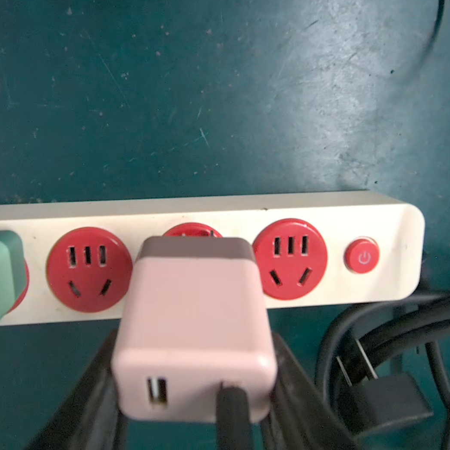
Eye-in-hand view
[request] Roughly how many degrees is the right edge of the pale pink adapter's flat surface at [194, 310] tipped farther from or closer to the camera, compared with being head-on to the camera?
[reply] Farther by 2 deg.
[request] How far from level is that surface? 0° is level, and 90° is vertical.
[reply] 72 deg.
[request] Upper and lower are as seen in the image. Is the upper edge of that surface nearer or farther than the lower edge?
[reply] Farther.
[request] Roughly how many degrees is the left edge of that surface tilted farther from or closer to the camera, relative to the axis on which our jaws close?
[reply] Closer by 2 deg.
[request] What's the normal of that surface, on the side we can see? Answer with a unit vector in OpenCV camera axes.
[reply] [0.08, -0.82, -0.57]
